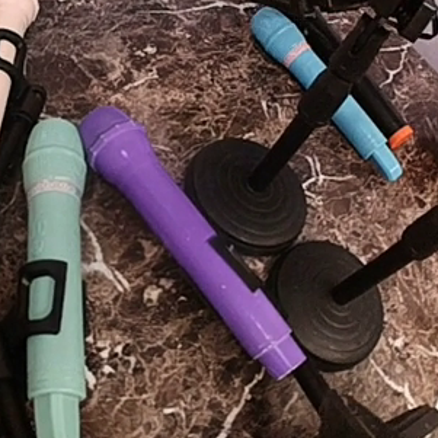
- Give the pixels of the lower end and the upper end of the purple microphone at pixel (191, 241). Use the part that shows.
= (291, 370) and (90, 113)
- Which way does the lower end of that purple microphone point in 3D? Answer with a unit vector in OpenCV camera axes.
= x=0.62, y=0.75, z=-0.24
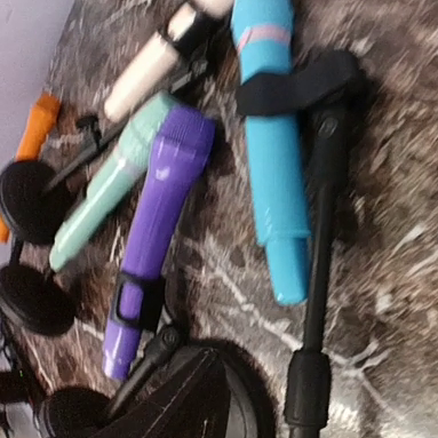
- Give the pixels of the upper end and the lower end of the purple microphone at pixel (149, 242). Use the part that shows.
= (195, 110) and (117, 379)
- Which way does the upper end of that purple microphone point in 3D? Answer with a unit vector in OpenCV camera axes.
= x=0.33, y=-0.93, z=-0.16
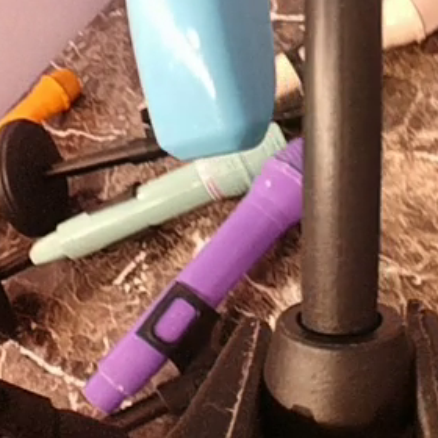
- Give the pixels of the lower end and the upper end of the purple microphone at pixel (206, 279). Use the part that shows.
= (95, 406) and (316, 150)
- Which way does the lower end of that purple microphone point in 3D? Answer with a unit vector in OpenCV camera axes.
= x=-0.65, y=0.74, z=-0.16
